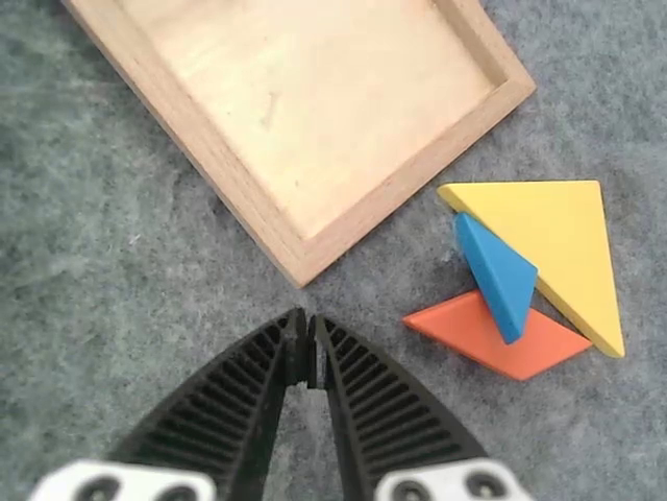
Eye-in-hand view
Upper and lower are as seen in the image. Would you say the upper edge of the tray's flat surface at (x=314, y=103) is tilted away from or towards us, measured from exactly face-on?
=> Away
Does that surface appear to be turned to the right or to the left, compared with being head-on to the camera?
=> Right
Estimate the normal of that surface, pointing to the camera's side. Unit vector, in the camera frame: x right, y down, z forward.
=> (0.29, -0.13, -0.95)
